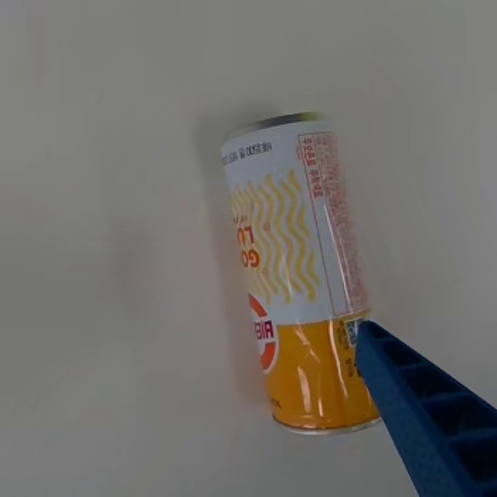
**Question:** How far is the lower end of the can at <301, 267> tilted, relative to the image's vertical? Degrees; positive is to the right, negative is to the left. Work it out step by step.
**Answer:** Ends: lower <322, 432>; upper <280, 116>
Result: 8

